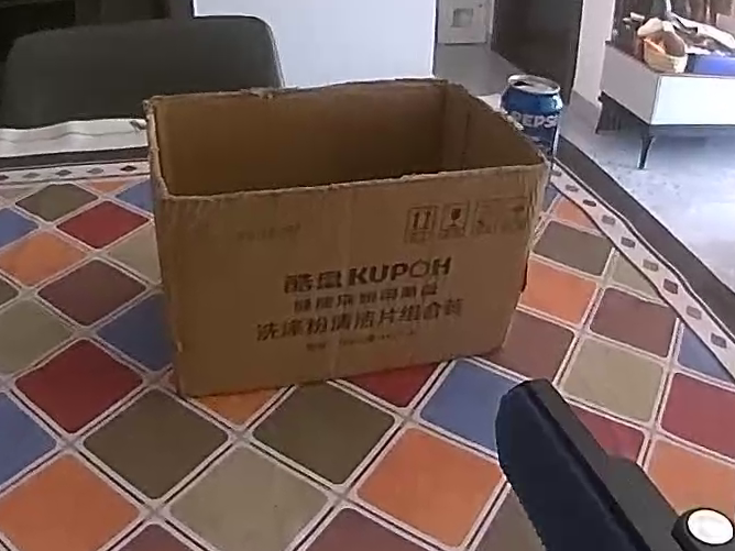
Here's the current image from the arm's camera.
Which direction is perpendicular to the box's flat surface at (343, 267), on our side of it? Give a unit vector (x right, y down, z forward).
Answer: x=0.29, y=0.59, z=-0.75
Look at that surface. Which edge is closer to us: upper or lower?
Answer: The upper edge.
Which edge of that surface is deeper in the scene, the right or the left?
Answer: The right edge.
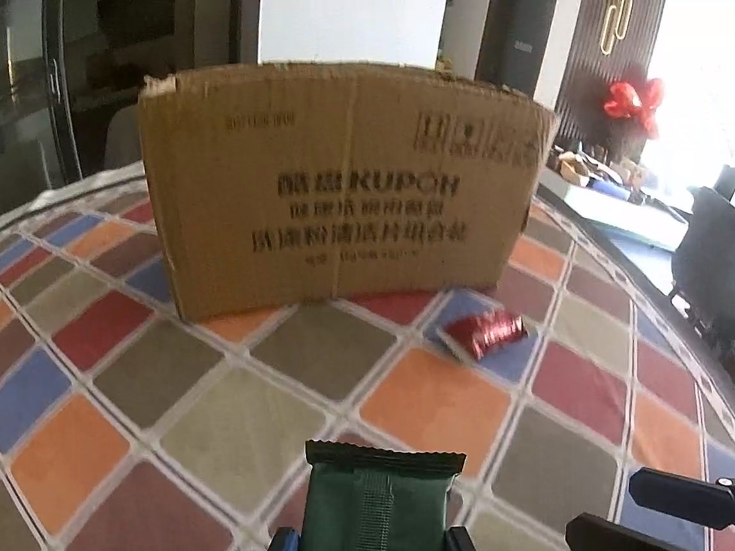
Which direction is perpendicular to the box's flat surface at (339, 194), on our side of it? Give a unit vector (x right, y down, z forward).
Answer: x=0.27, y=0.58, z=-0.77
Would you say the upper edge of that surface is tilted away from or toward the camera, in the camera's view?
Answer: Toward the camera.
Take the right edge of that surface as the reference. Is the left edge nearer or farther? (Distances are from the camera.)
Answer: Nearer.
